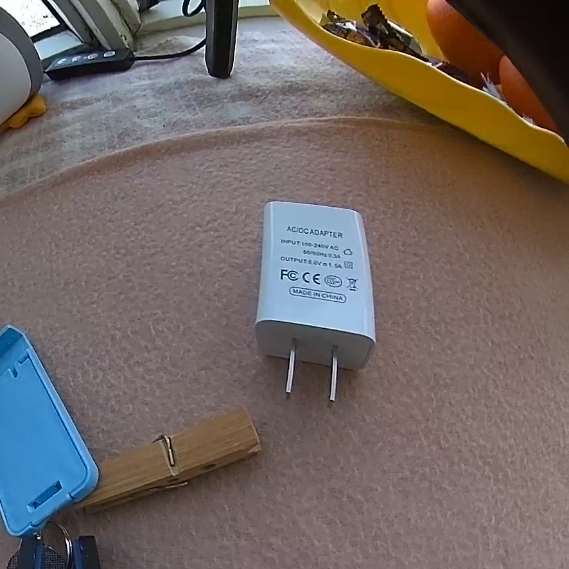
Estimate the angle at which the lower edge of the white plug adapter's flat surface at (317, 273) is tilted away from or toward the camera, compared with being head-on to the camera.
toward by 36 deg
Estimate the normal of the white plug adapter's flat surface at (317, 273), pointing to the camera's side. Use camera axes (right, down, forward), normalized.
x=0.02, y=-0.57, z=-0.82
